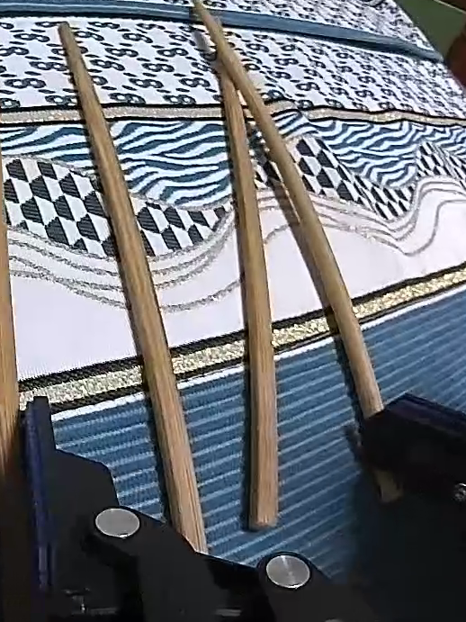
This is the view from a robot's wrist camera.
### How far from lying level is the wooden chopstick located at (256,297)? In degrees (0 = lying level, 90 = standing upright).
1°

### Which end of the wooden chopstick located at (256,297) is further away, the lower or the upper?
Upper

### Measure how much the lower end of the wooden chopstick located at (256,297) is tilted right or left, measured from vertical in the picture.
Right by 5°

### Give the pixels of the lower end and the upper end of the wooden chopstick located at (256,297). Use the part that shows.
(260,528) and (223,68)

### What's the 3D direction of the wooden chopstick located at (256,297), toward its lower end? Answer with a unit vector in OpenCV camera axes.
(0.05, 0.85, -0.53)

